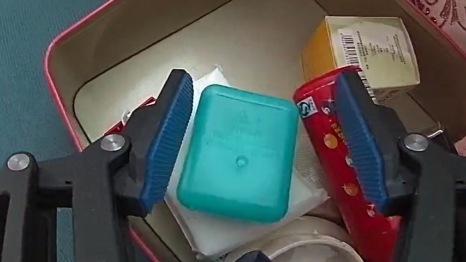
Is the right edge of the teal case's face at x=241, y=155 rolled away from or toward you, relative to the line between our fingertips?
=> Away
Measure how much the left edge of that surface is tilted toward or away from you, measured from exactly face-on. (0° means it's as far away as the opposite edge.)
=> 9 degrees toward
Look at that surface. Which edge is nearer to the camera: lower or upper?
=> Lower
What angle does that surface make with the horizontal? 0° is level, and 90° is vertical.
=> 3 degrees
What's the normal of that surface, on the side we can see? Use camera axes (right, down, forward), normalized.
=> x=0.13, y=-0.21, z=-0.97
